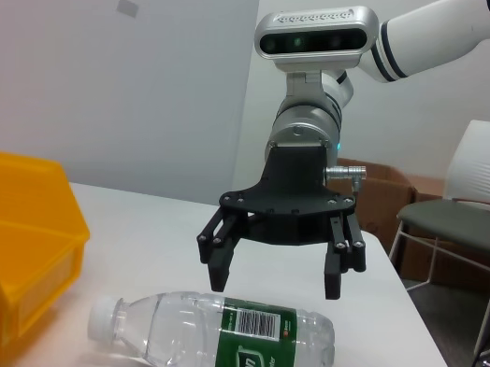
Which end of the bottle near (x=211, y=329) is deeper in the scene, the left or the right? the left end
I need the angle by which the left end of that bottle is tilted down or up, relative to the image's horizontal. 5 degrees up
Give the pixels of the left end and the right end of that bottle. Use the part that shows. (x=89, y=319) and (x=334, y=340)
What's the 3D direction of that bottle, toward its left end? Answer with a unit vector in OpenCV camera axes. [-0.99, -0.04, 0.11]
